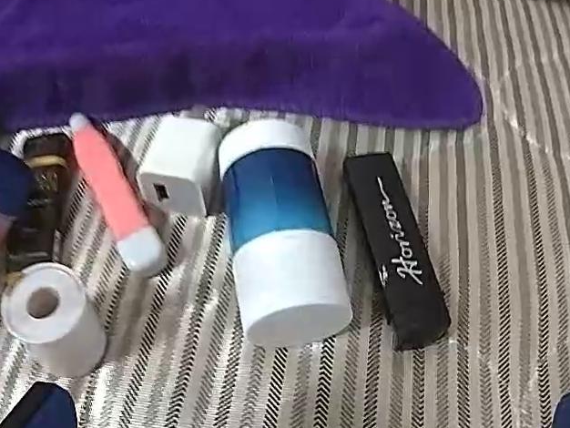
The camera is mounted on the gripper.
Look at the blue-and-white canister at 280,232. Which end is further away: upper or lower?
Upper
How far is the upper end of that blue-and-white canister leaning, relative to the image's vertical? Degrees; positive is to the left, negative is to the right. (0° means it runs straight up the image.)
12
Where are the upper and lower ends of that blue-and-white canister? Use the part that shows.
256,120 and 305,344
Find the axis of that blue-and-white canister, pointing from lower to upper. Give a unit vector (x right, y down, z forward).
x=-0.19, y=-0.84, z=0.52
